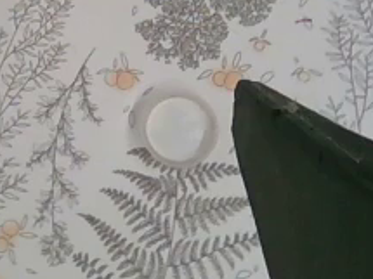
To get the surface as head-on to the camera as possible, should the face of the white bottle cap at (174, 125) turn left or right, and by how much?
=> 0 deg
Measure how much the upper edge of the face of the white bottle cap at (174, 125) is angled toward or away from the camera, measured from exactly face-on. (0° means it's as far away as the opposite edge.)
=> 3 deg away
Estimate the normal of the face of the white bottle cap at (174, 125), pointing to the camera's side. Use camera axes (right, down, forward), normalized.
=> x=0.02, y=-0.04, z=-1.00
